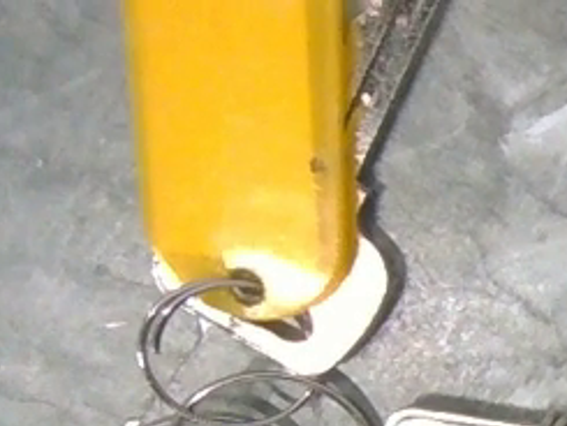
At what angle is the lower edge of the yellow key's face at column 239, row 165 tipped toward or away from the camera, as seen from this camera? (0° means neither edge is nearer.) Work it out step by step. Normal (right, down, forward): (-0.42, 0.13, -0.90)
Result: 6° away from the camera
